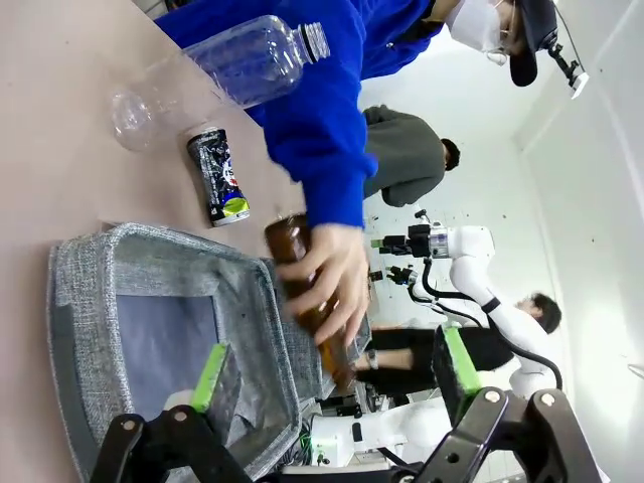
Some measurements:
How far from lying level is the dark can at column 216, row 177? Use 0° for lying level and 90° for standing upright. 0°.
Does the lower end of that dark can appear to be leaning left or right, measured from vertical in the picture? Right.
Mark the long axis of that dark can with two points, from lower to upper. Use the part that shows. column 231, row 223 and column 203, row 131
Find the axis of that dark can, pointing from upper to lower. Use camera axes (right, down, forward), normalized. [0.27, 0.94, 0.22]
